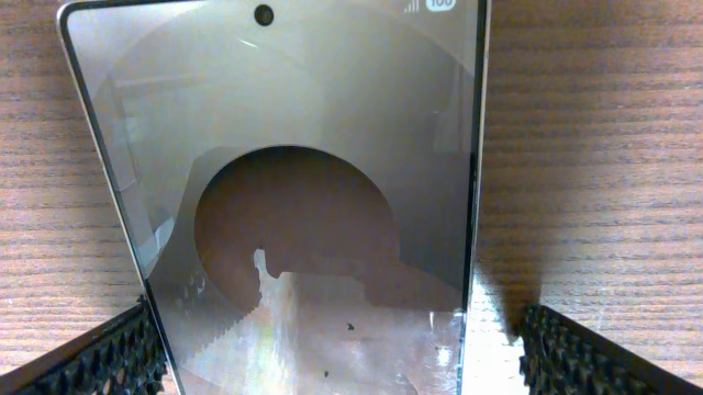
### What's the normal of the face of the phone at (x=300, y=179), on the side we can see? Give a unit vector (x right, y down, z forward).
[-0.02, 0.36, -0.93]

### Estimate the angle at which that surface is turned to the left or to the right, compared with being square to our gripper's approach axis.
1 degree to the left.

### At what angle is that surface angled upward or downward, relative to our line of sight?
19 degrees downward.

